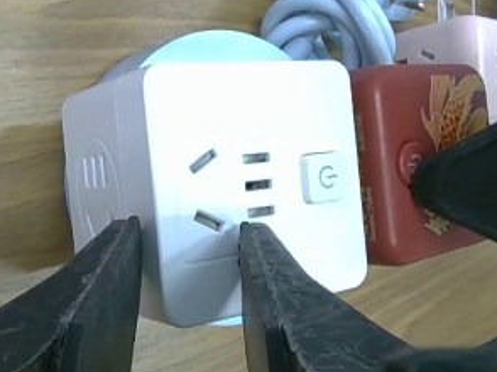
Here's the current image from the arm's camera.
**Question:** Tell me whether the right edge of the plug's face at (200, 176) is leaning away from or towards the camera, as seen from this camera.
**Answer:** away

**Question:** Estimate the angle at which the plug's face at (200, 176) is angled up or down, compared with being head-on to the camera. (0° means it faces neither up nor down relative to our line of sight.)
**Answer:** 0°

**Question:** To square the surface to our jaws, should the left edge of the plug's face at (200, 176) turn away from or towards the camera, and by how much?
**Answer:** turn it 29° away from the camera

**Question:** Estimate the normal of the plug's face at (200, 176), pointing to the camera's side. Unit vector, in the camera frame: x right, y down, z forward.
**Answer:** (0.52, 0.01, -0.85)

